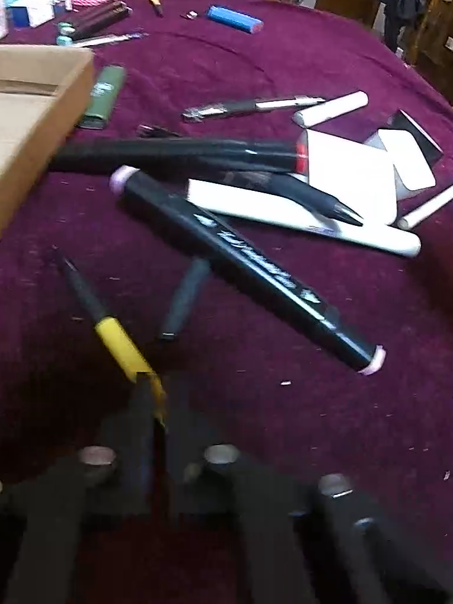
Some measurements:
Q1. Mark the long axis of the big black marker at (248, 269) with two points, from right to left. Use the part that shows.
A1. (377, 370) and (112, 176)

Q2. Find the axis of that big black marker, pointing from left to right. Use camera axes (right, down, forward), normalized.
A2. x=0.80, y=0.59, z=-0.01

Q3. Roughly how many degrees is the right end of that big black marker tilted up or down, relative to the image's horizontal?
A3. 36 deg down

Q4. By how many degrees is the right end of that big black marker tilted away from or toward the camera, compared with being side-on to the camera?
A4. 1 deg toward

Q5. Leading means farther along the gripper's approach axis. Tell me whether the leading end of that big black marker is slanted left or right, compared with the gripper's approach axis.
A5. left

